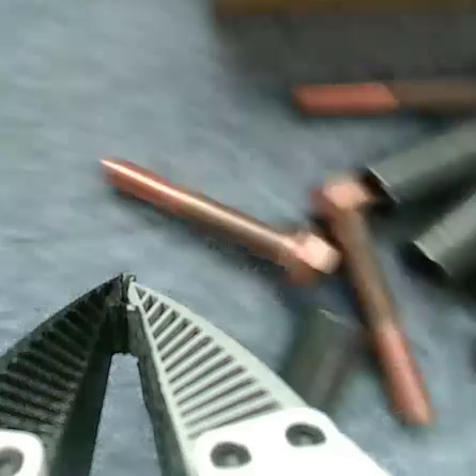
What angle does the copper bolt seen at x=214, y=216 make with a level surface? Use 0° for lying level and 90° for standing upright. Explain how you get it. Ends: right x=335, y=270; left x=100, y=164
Axis, left to right (right, down, forward): (0.91, 0.42, -0.07)
Up: (0.04, -0.14, -0.99)
Result: 3°
